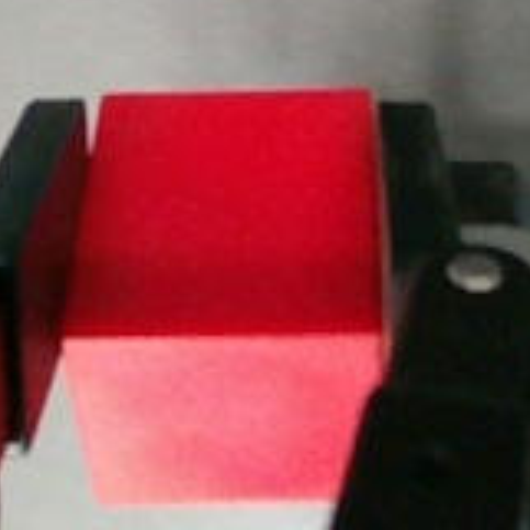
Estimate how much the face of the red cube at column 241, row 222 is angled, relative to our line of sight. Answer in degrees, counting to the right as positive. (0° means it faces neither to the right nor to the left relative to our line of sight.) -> -1
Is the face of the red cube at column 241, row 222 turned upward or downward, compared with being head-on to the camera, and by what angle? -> up by 37°
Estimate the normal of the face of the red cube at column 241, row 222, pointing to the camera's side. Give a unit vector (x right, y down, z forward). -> [-0.01, -0.58, -0.82]
